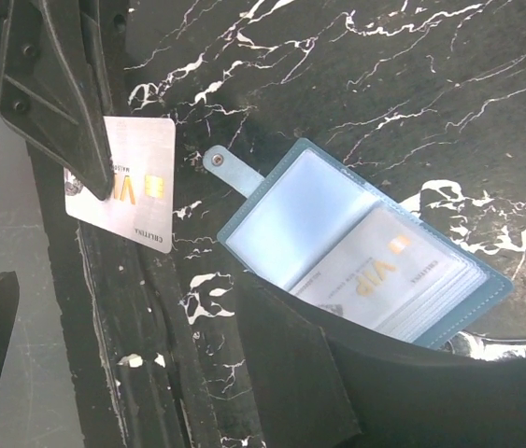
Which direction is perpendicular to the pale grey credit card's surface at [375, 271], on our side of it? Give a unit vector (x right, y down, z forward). x=-0.41, y=-0.19, z=-0.89
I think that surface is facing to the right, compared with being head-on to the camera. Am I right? no
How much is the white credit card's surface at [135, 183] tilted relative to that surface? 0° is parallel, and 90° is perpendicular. 22°
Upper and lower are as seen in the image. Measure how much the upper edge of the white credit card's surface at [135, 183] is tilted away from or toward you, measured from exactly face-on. 7° toward me
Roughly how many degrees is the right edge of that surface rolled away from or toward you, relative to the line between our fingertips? 54° toward me
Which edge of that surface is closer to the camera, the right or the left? the right edge
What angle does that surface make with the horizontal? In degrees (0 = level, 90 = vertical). 22°
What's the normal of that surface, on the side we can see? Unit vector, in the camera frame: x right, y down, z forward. x=-0.58, y=0.13, z=-0.80
